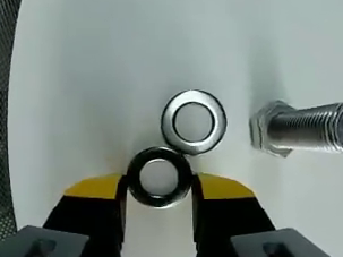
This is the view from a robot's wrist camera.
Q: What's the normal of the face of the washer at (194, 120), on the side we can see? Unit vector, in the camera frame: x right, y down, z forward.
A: (0.06, 0.02, -1.00)
